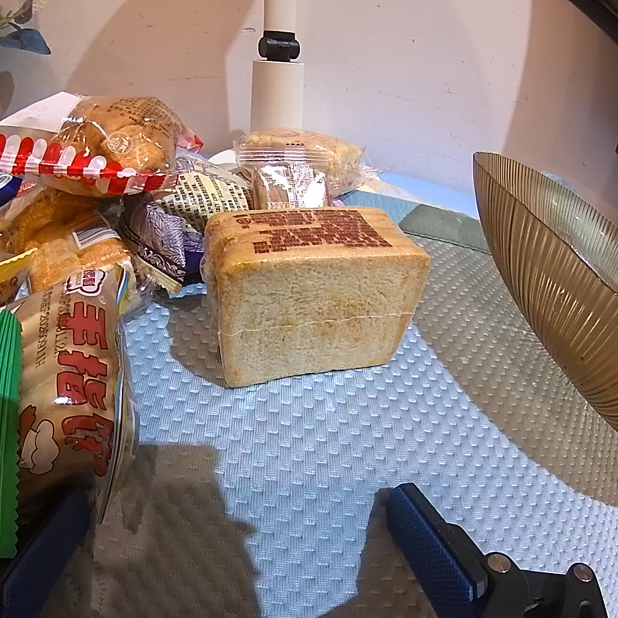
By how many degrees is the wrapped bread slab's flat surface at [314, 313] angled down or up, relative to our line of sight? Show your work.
Normal (right, down, forward): x=0.31, y=0.61, z=-0.73
Result: Down by 41 deg
